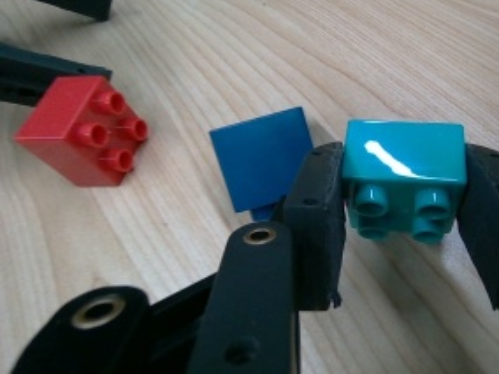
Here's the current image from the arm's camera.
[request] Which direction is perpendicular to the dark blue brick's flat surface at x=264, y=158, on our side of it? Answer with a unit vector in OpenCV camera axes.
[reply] (-0.19, 0.18, -0.96)
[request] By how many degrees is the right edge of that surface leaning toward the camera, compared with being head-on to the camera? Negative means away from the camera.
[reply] 9
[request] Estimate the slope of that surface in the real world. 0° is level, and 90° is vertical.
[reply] 43 degrees.
